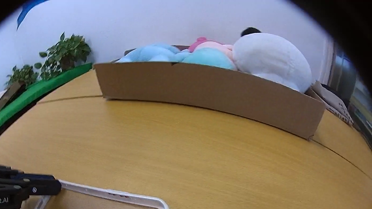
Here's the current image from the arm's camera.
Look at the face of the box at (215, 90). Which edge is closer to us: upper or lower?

upper

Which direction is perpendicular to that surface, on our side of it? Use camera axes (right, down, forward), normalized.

[-0.26, 0.47, -0.84]

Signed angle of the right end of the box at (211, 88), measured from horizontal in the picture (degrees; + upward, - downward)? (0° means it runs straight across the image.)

-12

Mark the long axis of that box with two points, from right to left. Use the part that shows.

(319, 129) and (94, 81)

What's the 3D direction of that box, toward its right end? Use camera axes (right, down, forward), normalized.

[0.96, 0.16, -0.21]

